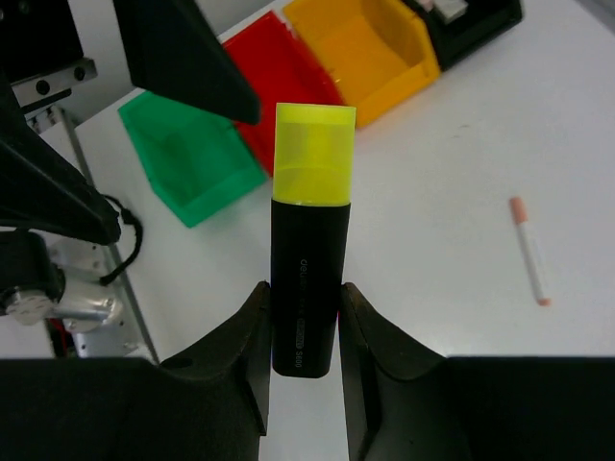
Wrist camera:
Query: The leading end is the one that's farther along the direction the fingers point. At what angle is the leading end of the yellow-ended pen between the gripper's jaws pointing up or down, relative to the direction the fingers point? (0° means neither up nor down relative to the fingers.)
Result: up by 58°
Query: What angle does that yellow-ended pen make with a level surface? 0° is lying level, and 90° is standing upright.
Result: 30°
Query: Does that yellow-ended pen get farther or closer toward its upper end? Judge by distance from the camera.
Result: closer
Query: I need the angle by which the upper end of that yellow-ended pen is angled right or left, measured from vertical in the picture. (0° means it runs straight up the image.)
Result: right by 3°
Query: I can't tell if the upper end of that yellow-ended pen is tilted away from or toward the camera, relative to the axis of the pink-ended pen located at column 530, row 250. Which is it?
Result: toward
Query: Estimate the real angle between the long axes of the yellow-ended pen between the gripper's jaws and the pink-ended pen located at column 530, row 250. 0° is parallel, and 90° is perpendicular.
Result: 34°
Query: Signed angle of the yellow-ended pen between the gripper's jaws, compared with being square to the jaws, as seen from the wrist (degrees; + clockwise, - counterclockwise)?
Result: 4
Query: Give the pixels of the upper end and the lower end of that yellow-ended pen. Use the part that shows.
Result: column 317, row 105 and column 300, row 377
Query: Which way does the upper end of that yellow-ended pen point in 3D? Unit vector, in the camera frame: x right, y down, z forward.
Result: x=0.06, y=-0.96, z=-0.28
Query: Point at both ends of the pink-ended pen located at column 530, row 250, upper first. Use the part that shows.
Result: column 515, row 197 and column 546, row 306
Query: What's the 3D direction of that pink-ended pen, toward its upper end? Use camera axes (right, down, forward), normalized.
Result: x=-0.12, y=-0.95, z=0.29
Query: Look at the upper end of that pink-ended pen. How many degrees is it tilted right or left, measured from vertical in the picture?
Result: left by 16°
